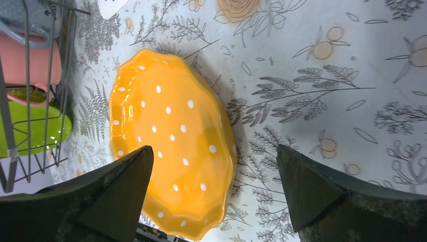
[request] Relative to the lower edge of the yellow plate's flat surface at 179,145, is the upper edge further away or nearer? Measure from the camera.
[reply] Nearer
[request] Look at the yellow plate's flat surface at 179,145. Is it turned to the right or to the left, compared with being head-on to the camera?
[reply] Left
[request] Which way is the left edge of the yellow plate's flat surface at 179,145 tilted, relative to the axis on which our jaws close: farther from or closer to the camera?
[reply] Farther
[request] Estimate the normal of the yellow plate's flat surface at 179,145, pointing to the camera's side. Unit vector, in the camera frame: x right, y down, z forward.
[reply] (-0.63, 0.18, -0.75)
